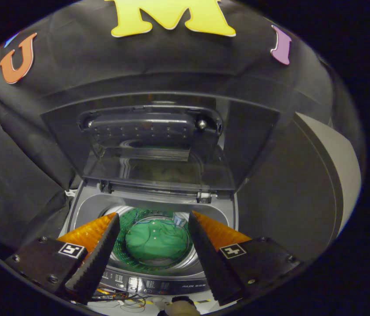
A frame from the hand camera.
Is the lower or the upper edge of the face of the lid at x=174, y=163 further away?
Lower

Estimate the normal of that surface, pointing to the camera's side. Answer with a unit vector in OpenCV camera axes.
(0.00, 0.70, -0.71)

